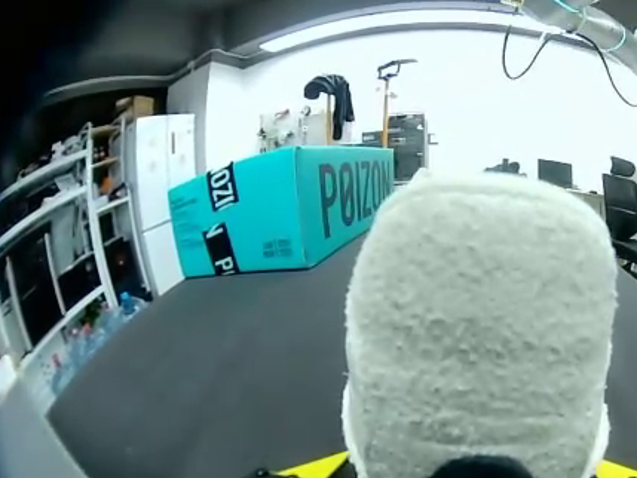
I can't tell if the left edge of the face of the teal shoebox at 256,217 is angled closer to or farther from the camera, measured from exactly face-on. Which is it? Farther from the camera
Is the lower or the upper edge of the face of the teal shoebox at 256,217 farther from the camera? The lower edge
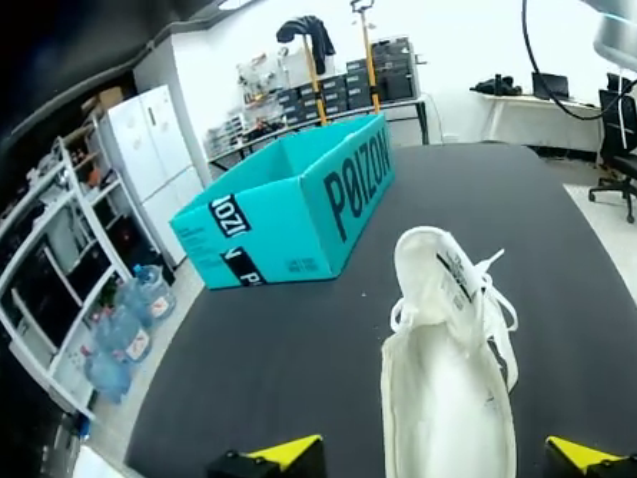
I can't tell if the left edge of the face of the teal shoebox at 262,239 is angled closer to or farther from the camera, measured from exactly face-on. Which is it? Farther from the camera
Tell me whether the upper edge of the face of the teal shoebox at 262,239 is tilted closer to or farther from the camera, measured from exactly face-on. Closer to the camera
